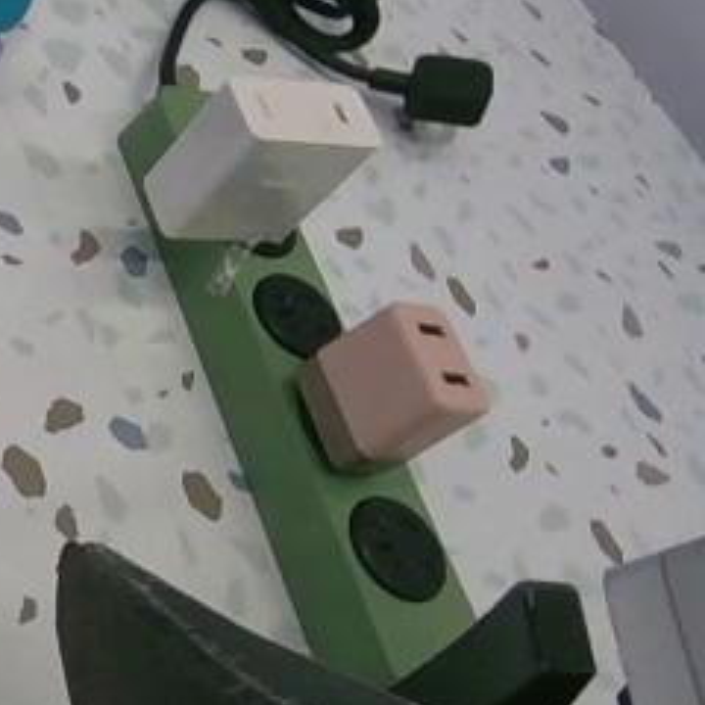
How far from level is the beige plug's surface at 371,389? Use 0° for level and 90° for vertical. 86 degrees
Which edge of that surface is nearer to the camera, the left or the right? the right edge
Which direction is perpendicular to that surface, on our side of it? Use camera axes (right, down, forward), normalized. x=-0.61, y=-0.08, z=-0.79
